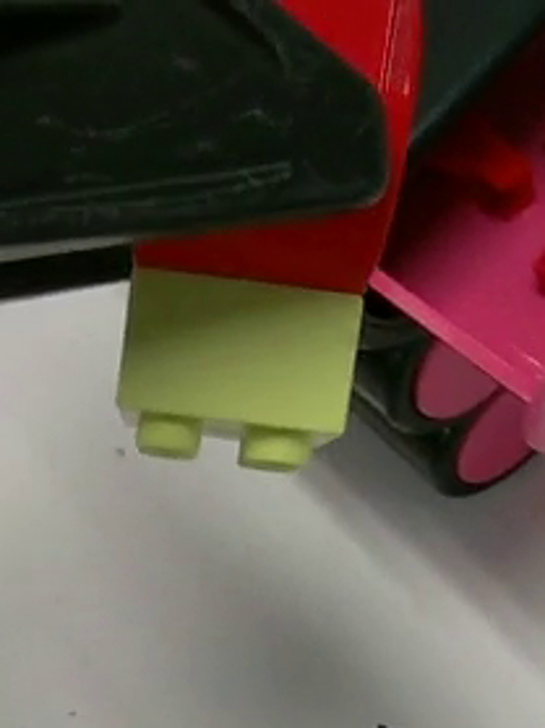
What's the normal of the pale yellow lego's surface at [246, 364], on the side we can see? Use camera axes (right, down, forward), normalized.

(0.17, -0.03, -0.98)

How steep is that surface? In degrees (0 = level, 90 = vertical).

44 deg

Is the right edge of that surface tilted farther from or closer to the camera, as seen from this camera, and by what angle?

9 deg farther

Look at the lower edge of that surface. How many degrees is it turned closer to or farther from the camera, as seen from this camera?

1 deg closer

